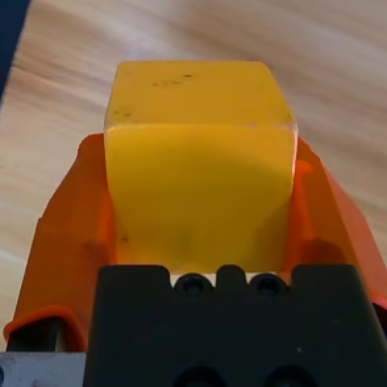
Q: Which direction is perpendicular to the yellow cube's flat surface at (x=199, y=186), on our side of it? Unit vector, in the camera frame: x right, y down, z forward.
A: x=0.02, y=0.54, z=-0.84
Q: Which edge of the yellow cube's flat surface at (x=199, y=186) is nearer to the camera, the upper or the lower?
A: Upper
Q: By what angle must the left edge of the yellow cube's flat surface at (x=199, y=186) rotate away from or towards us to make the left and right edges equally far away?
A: Turn it away from us by 2°
